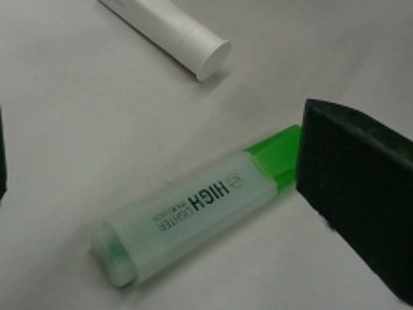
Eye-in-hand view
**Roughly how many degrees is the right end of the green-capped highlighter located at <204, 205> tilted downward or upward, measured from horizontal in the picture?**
Up by 31 degrees.

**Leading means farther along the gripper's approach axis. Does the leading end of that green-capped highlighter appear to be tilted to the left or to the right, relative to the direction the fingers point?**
Right.

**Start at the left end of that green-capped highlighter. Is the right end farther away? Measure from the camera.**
Yes.

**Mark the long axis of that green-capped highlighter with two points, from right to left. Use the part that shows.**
<309, 140> and <100, 268>

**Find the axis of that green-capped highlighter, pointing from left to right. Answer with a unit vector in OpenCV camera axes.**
(0.70, -0.38, 0.60)

